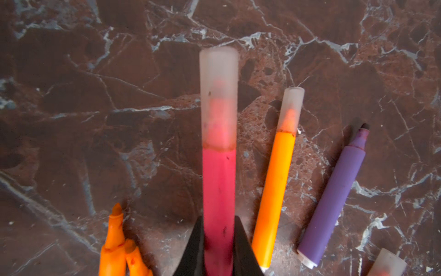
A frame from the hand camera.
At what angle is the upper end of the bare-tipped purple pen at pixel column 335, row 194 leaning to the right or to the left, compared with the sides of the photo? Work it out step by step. Ends: upper column 367, row 123; lower column 304, row 265
Result: 24 degrees to the right.
